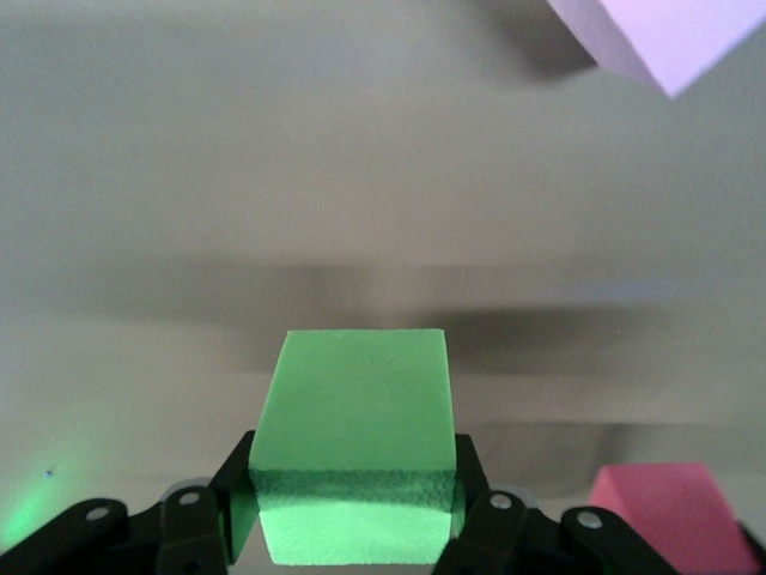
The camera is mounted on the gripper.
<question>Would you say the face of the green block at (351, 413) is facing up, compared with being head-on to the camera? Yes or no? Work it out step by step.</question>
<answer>Normal (right, down, forward): x=-0.03, y=-0.80, z=-0.59
Result: Yes</answer>
